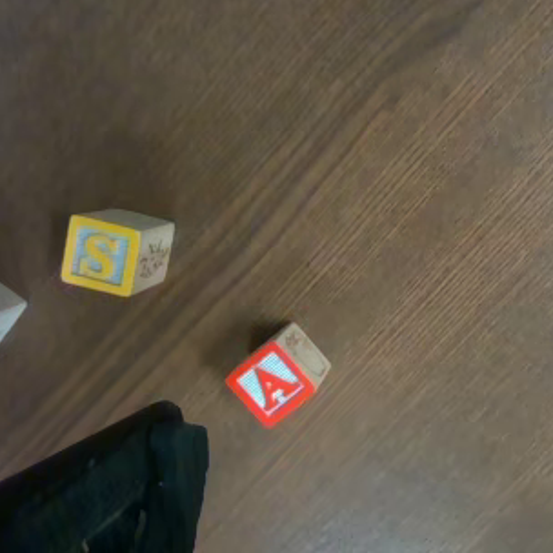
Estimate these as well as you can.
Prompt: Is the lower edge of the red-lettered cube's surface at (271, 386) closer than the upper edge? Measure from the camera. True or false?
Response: False.

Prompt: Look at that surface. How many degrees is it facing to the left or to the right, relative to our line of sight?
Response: Left by 17 deg.

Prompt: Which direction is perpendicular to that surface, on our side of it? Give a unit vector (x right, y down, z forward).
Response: (-0.28, 0.20, -0.94)

